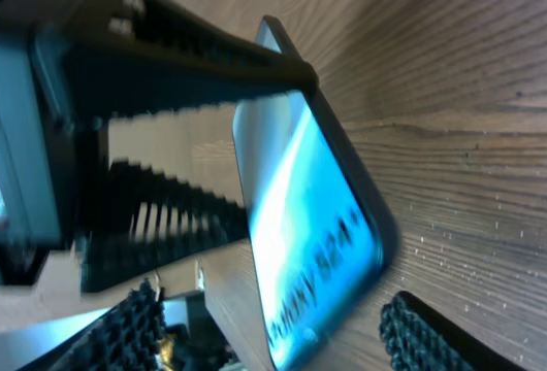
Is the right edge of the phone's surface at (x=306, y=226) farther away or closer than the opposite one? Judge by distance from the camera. closer
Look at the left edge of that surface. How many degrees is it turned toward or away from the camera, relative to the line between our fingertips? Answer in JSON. {"direction": "away", "degrees": 66}
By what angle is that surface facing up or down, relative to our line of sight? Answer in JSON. {"direction": "up", "degrees": 3}
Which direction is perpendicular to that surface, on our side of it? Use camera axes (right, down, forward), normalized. (-0.92, -0.08, -0.38)
